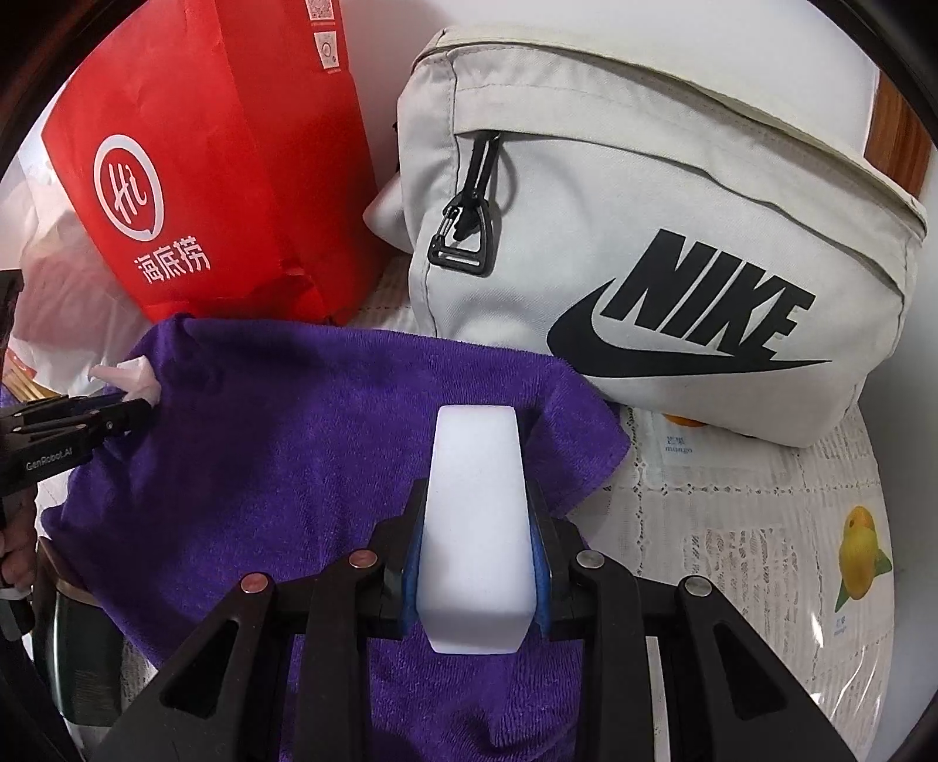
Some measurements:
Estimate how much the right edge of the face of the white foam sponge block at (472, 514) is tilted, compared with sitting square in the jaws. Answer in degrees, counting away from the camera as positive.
-2
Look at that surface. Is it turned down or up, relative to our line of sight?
up
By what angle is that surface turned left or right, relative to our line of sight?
3° left
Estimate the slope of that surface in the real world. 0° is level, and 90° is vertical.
20°
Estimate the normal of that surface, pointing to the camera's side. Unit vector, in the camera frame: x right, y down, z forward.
(-0.05, -0.82, -0.57)
